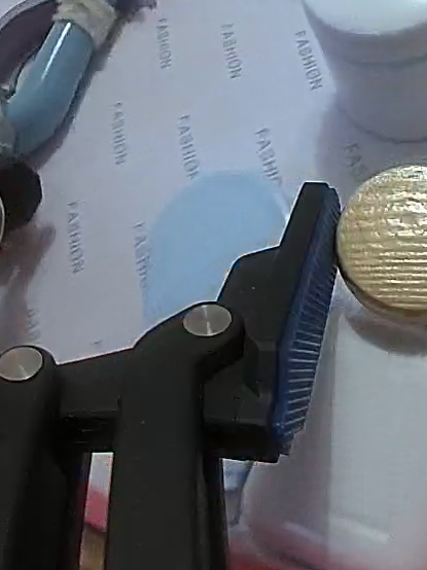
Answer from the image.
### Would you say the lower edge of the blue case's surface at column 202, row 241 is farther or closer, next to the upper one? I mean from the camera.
closer

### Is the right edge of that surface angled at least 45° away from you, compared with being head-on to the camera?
nope

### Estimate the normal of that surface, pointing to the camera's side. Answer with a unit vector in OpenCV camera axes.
[-0.43, -0.27, -0.86]

